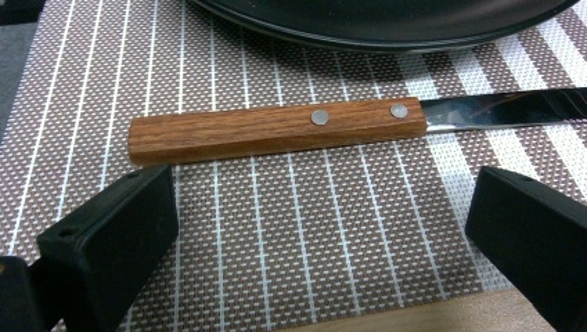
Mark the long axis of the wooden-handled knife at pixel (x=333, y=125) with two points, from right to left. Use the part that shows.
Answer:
(x=586, y=101) and (x=128, y=145)
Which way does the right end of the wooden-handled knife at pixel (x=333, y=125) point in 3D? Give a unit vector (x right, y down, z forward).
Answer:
x=0.98, y=-0.11, z=0.13
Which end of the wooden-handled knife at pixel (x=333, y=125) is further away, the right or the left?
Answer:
Right
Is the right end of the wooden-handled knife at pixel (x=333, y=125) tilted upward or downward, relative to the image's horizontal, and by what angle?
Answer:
Up by 5°
